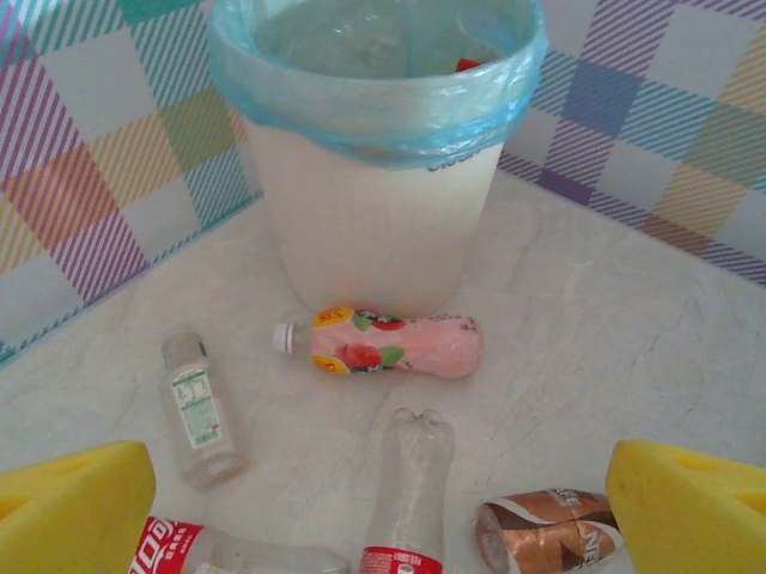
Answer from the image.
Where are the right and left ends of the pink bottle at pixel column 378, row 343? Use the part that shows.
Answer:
column 482, row 349 and column 274, row 337
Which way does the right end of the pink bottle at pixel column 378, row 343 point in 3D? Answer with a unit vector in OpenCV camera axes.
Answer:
[1.00, 0.06, 0.02]
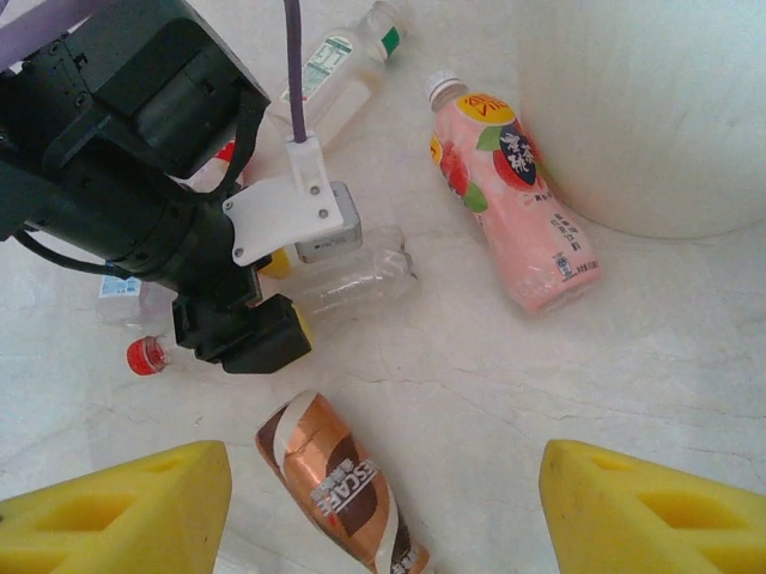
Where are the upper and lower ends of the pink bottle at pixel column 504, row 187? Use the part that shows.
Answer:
column 438, row 74 and column 569, row 297
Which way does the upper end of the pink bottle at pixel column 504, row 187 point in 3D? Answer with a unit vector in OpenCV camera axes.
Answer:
[-0.38, -0.86, 0.33]
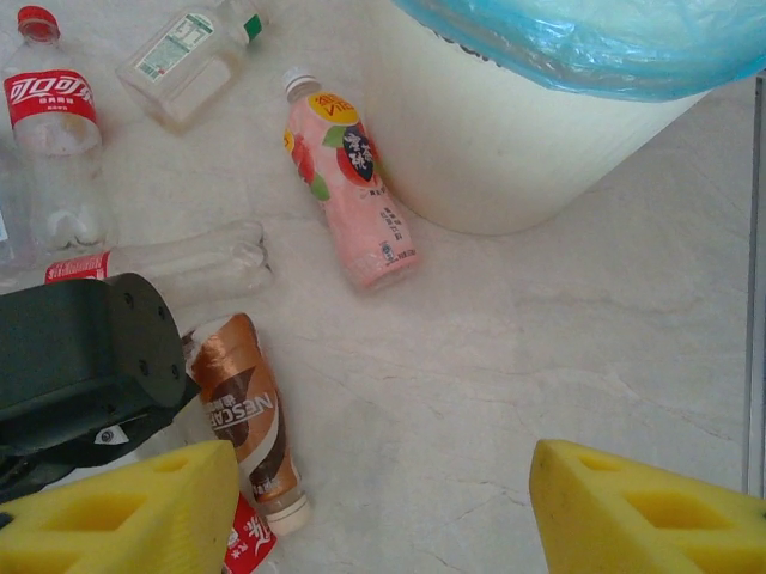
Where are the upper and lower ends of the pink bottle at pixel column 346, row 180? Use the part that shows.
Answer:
column 294, row 68 and column 392, row 282
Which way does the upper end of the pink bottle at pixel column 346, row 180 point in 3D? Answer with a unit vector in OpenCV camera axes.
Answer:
[-0.41, -0.90, 0.17]
